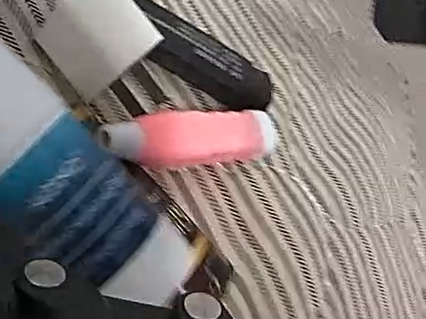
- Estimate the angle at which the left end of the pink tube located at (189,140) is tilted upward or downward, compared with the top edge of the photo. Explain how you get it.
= Ends: left (101,142); right (276,135)
Result: 2° down.
